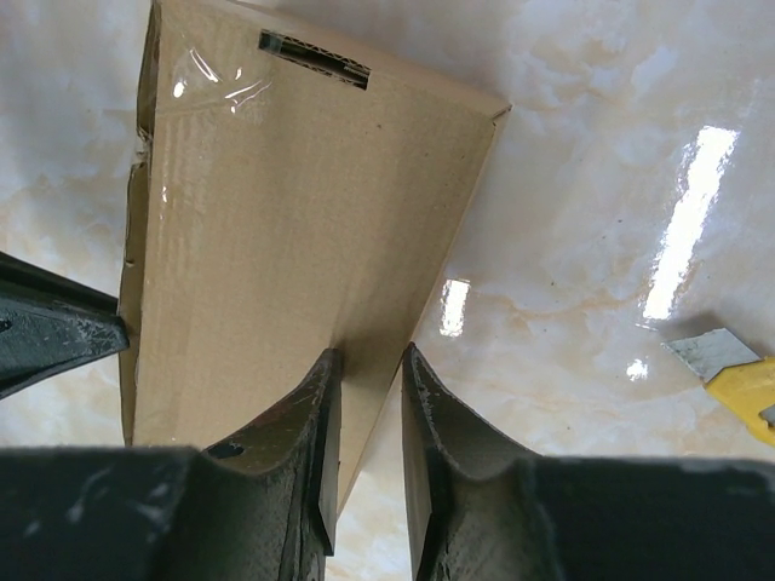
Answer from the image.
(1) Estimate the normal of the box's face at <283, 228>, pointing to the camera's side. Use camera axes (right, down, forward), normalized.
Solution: [-0.24, 0.39, -0.89]
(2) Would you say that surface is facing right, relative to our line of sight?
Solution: no
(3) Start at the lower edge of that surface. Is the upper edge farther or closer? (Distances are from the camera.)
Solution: closer
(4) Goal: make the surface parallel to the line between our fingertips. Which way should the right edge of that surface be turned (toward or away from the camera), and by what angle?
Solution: turn it 15 degrees away from the camera
